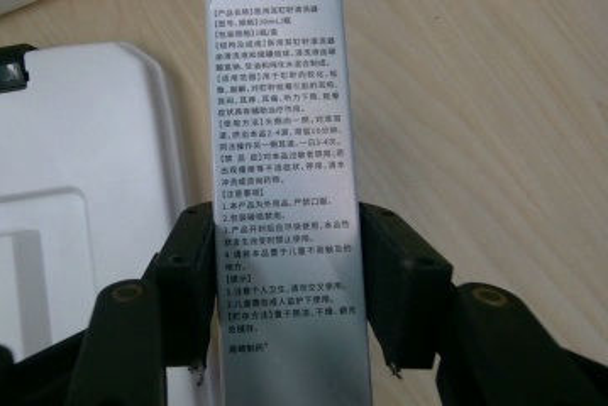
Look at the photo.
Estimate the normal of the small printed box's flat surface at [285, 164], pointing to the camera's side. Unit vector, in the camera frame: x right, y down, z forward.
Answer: x=0.15, y=-0.09, z=-0.98
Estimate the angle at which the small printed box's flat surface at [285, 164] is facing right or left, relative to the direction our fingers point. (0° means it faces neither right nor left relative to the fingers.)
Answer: 0 deg.
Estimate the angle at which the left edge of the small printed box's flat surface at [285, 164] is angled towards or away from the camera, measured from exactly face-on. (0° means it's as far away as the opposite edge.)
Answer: Towards the camera by 6 deg.
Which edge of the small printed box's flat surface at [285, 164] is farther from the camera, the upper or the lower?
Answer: The upper edge.
